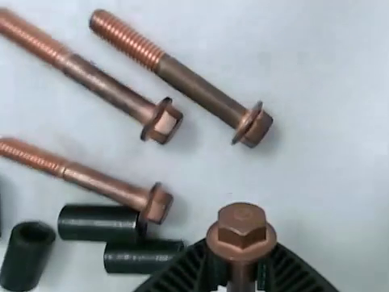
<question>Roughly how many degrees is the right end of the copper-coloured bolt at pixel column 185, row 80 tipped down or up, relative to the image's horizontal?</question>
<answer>35° down</answer>
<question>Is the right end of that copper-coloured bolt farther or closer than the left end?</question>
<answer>Closer</answer>
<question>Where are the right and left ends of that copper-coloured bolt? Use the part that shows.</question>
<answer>column 264, row 135 and column 91, row 16</answer>
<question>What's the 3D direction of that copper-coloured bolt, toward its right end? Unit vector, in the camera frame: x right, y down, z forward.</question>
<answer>[0.83, 0.55, -0.07]</answer>
